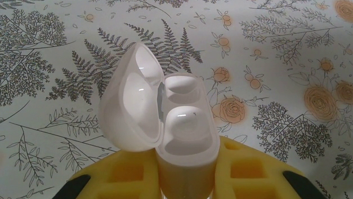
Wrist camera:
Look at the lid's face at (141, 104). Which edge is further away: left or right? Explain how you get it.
Normal (right, down, forward): x=0.83, y=-0.47, z=-0.29
Result: The right edge
